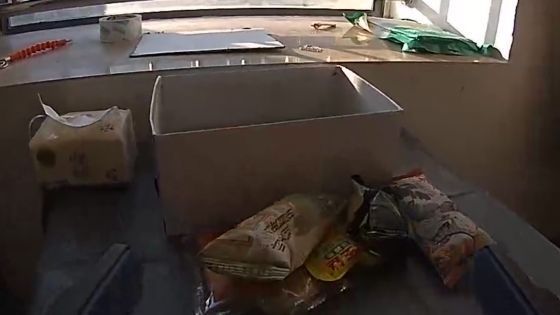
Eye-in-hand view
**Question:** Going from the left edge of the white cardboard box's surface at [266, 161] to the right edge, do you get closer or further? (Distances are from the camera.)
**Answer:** further

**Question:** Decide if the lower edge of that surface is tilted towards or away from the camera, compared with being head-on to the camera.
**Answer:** away from the camera

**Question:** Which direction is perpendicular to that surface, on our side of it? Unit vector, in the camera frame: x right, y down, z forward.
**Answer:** x=0.34, y=0.44, z=-0.83

